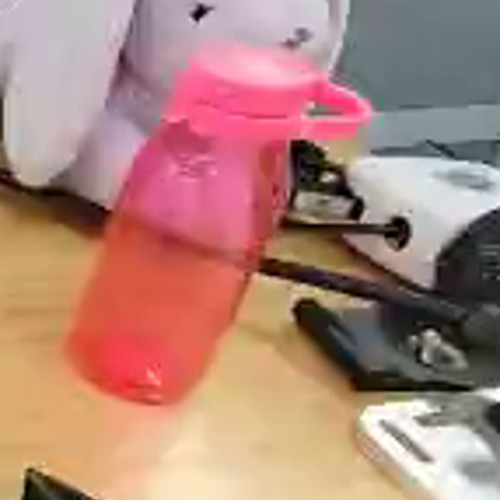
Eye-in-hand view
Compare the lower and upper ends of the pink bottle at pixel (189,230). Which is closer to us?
Upper
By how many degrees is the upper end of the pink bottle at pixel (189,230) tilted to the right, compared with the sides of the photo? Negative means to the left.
23
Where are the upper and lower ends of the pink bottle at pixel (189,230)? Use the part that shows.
(267,48) and (117,394)
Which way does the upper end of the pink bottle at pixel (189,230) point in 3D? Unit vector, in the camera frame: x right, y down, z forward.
x=0.34, y=-0.86, z=-0.37
